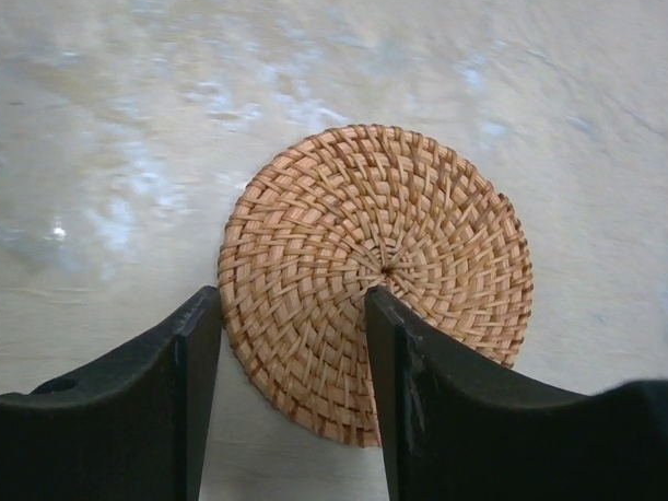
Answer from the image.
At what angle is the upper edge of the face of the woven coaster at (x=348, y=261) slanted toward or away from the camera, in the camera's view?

away from the camera by 5°

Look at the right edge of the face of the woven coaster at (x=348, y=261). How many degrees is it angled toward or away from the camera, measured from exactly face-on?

away from the camera by 11°

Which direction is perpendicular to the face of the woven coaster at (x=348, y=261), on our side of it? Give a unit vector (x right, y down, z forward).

(0.15, -0.11, -0.98)

